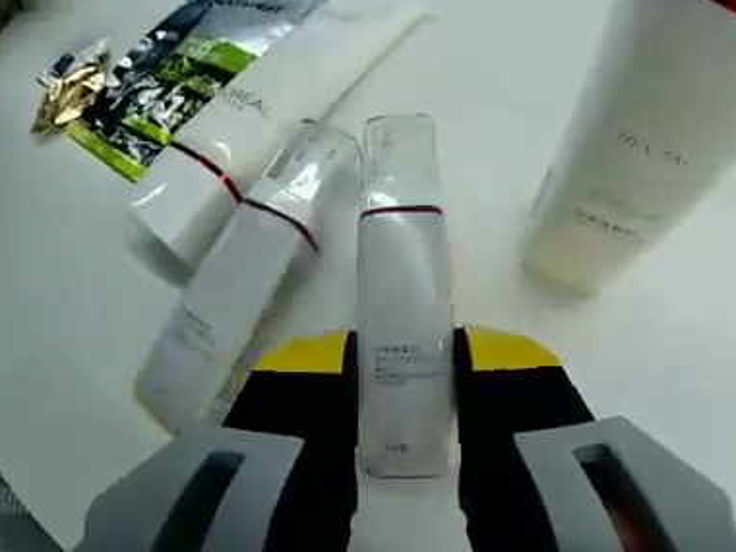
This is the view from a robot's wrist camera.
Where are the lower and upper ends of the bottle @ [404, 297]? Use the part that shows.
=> [410, 477] and [400, 115]
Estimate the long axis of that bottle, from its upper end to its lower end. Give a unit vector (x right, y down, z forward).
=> [-0.02, 0.94, -0.33]
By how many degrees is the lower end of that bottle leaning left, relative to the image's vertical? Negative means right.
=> -2
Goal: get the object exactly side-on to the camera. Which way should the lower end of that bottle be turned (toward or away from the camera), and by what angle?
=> turn it away from the camera by 20°
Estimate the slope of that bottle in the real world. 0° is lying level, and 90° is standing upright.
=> 1°
